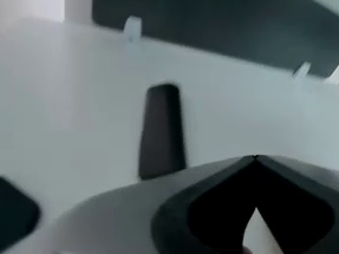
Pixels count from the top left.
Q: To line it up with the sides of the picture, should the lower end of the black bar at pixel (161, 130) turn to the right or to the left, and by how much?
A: turn it to the right by 1 degree
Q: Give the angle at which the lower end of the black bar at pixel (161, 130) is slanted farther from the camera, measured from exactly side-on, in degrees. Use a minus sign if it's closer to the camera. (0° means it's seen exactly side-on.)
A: -36
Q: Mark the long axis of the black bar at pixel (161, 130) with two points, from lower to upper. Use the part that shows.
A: (162, 178) and (163, 83)
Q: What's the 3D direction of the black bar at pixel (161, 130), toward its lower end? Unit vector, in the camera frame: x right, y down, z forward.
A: (0.02, 0.82, -0.57)
